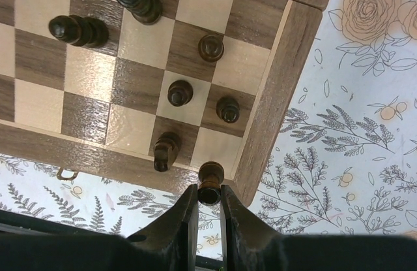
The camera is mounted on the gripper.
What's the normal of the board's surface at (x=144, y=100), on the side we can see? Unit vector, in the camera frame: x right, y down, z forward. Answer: [0.01, 0.27, -0.96]
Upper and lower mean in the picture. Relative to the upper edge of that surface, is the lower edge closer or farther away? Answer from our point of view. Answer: farther away
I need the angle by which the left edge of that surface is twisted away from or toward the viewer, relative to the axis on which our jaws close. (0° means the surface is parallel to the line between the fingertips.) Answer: toward by 1 deg
